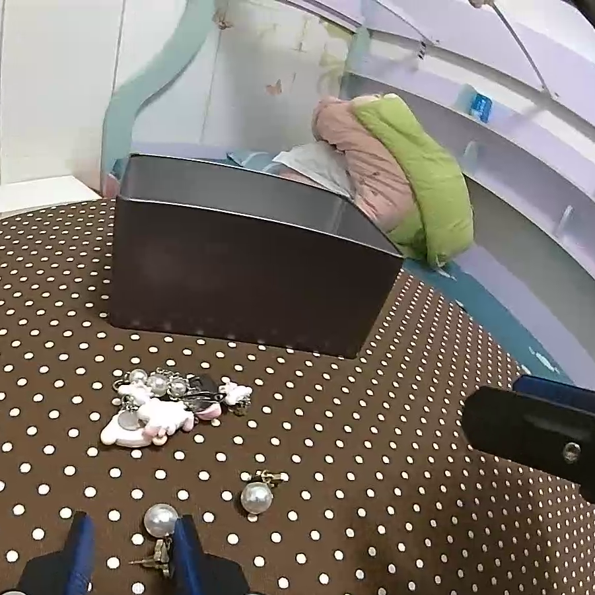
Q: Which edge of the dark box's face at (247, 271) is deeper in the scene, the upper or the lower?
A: Lower
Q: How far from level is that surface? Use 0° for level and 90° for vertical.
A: 90 degrees
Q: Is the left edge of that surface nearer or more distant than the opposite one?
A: Nearer
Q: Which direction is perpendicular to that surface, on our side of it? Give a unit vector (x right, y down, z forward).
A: [0.25, 0.55, -0.80]
